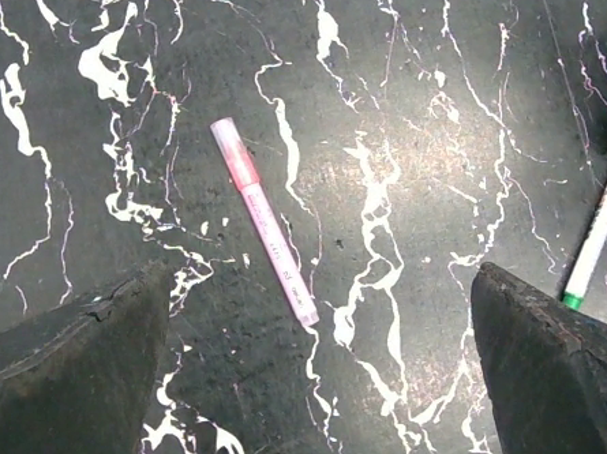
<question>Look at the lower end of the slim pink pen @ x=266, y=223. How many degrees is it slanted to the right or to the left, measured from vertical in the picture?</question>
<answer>24° right</answer>
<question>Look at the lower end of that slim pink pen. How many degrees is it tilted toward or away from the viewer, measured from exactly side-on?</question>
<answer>4° toward</answer>
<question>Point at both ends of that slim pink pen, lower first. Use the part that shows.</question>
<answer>x=311, y=326 and x=220, y=119</answer>
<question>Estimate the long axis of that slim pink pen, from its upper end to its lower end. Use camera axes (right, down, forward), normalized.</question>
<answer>(0.41, 0.91, -0.03)</answer>
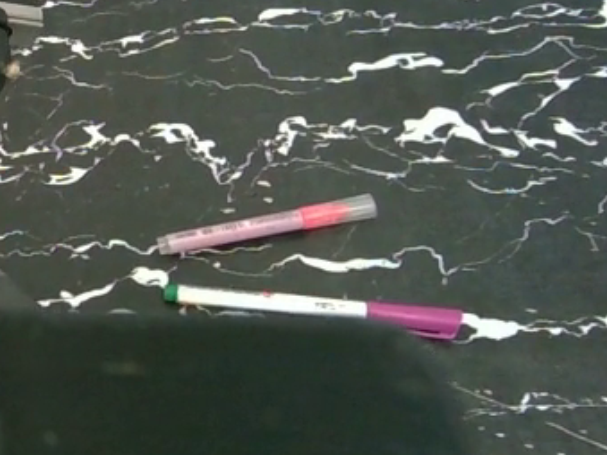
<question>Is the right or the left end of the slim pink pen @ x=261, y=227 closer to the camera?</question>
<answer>Left</answer>
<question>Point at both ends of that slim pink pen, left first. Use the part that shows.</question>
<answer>x=156, y=247 and x=375, y=205</answer>
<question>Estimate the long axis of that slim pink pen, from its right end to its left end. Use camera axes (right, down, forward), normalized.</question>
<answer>(-0.94, 0.23, -0.25)</answer>
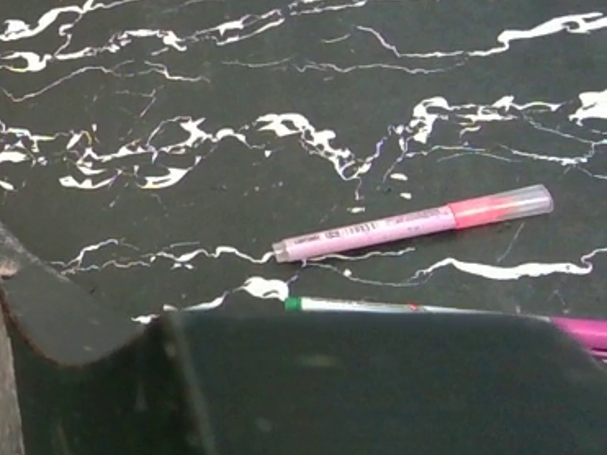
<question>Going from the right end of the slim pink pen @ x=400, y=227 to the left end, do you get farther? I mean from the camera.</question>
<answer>No</answer>
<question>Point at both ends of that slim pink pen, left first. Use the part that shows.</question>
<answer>x=274, y=254 and x=551, y=197</answer>
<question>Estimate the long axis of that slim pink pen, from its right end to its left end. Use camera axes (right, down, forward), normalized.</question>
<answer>(-0.95, 0.26, -0.16)</answer>
